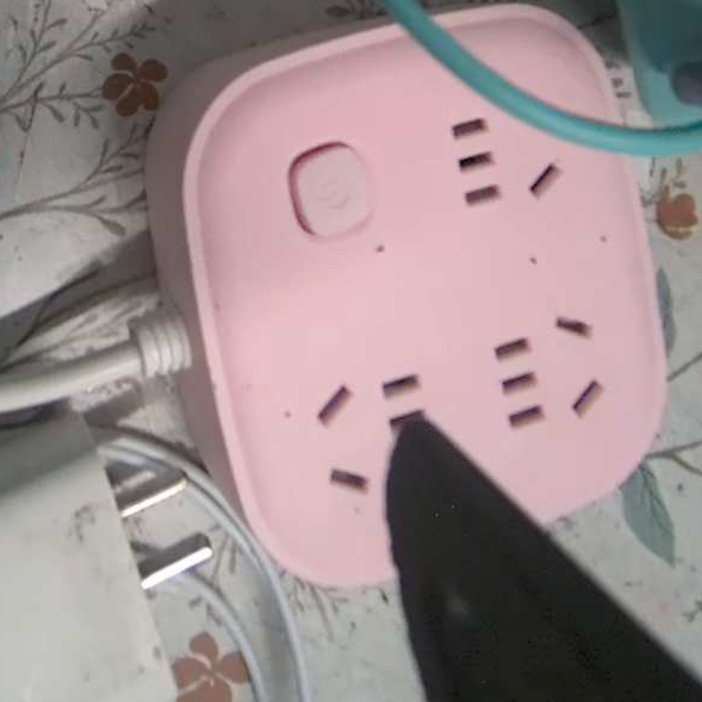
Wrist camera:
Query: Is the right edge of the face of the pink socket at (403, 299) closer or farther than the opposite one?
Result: Farther.
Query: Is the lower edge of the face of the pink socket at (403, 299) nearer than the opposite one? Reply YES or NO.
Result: NO
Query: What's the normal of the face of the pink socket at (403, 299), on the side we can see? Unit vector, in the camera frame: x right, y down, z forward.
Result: x=0.48, y=0.30, z=-0.83
